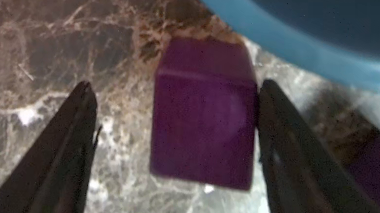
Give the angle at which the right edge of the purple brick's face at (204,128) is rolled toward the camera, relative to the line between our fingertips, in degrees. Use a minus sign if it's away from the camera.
7

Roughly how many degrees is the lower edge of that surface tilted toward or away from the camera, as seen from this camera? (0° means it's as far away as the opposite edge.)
31 deg away.

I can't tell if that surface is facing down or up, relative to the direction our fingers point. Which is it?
Up.

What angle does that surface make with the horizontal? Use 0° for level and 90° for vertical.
3 deg.

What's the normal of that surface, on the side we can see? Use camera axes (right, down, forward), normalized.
x=-0.09, y=0.48, z=-0.87

